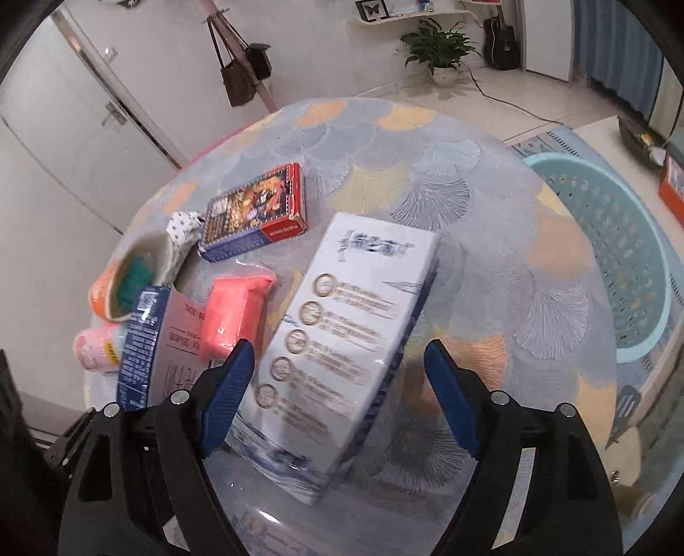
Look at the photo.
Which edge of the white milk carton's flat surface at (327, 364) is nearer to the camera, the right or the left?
the right edge
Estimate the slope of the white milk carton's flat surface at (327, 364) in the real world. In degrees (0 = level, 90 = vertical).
3 degrees
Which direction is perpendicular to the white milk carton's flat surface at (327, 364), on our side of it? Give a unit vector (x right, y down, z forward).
[-0.29, -0.43, -0.86]
